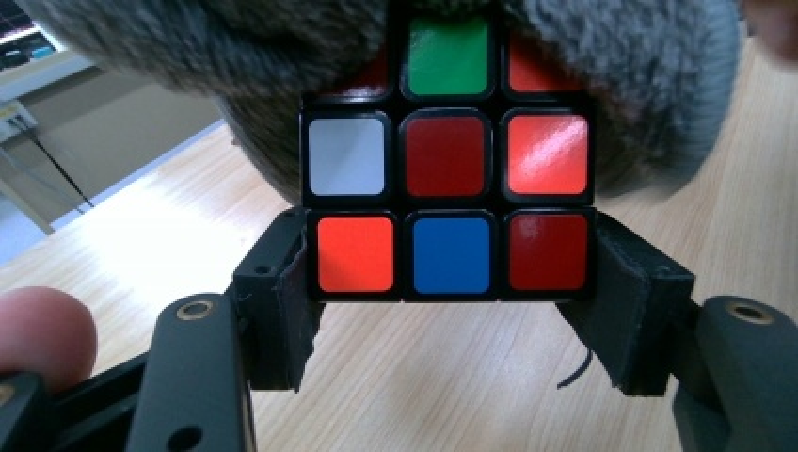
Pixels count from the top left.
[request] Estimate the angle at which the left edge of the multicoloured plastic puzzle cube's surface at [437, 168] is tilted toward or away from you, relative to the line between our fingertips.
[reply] 3 degrees away
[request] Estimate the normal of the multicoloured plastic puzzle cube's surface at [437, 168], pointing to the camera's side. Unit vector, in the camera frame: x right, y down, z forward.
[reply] (-0.05, 0.15, -0.99)
